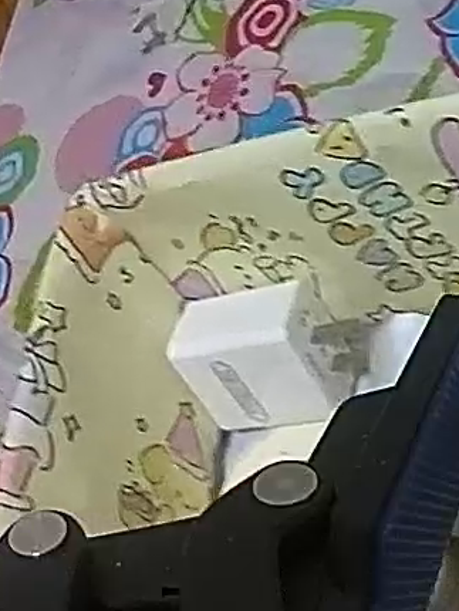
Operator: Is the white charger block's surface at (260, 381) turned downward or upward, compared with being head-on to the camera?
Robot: Down.
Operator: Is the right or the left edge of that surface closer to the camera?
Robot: Right.
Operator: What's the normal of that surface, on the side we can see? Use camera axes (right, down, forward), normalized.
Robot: [-0.31, 0.68, -0.67]
